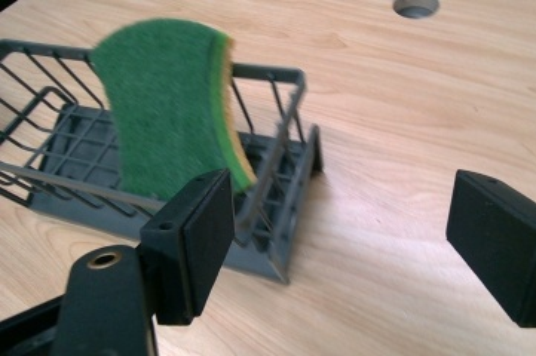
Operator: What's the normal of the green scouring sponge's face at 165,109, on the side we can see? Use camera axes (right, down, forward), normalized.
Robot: [-0.34, 0.11, -0.93]
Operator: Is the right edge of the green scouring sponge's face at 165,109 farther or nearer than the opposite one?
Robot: Nearer.
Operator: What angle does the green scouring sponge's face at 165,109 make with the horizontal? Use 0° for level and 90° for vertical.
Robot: 37 degrees.
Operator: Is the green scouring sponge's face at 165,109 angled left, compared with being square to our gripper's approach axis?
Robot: Yes.
